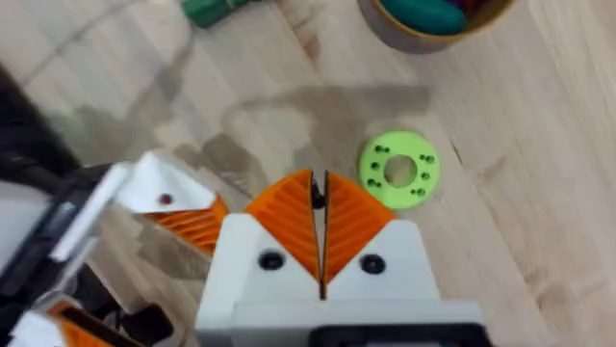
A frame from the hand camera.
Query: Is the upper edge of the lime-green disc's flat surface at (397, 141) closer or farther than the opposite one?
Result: closer
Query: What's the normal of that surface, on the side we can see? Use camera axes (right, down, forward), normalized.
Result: [-0.01, 0.25, -0.97]
